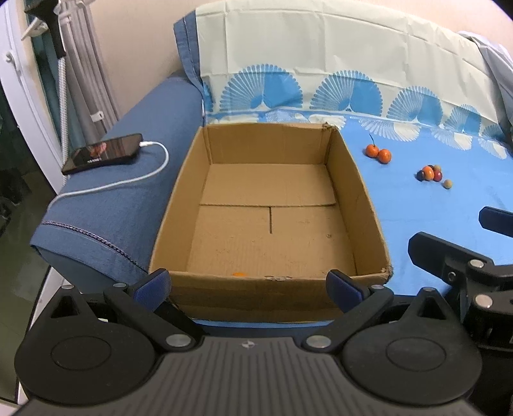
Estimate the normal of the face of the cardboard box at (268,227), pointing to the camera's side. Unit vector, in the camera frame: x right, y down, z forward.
x=-0.03, y=-0.67, z=-0.74

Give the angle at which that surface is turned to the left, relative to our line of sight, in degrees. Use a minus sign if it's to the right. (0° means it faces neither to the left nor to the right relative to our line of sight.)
0

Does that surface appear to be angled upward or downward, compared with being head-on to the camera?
upward

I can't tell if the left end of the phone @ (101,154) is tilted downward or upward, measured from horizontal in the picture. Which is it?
downward

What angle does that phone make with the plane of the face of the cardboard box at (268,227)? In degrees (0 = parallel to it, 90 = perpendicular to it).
3°

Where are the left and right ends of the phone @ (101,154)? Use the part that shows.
(60,167) and (143,144)

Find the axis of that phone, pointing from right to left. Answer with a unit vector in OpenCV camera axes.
x=-0.97, y=0.17, z=-0.18

